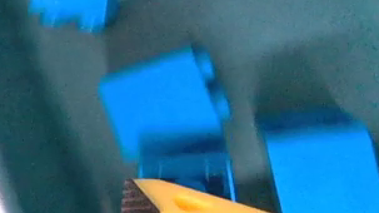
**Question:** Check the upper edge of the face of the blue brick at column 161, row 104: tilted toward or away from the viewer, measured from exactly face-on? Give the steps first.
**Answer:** Normal (right, down, forward): (0.02, 0.19, -0.98)
Result: Toward

